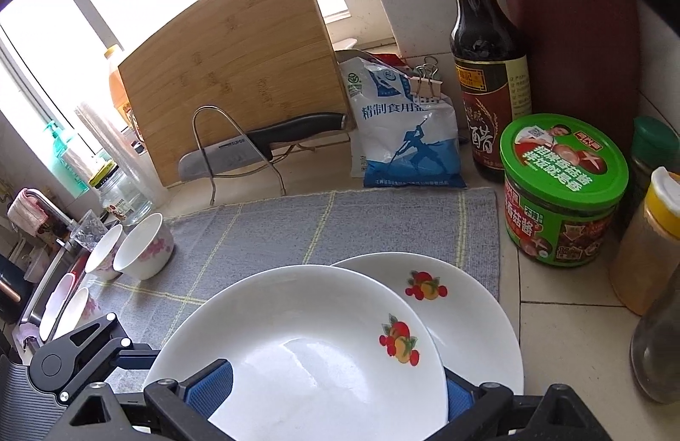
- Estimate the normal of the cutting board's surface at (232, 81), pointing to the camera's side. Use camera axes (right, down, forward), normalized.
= x=-0.32, y=0.44, z=-0.84
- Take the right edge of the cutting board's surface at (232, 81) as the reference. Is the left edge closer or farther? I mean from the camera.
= farther
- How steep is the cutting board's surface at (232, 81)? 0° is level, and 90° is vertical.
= 70°
